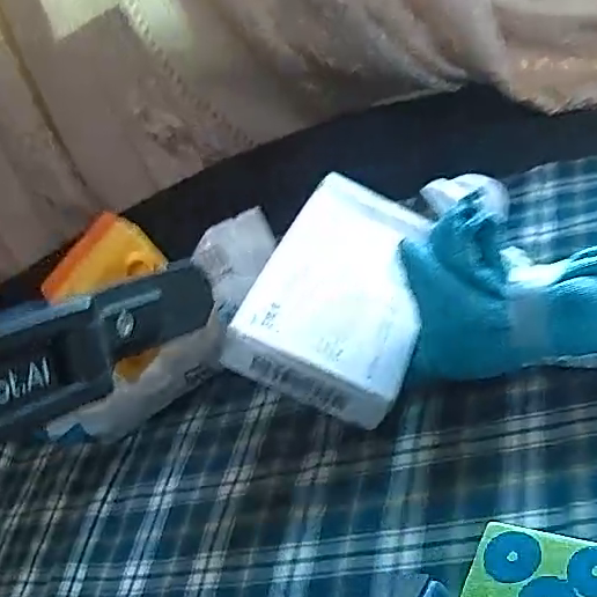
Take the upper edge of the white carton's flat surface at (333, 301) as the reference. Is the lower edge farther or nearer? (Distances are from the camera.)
nearer
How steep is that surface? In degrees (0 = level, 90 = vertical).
46°
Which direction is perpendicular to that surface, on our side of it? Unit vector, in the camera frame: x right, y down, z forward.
x=0.28, y=-0.65, z=-0.70
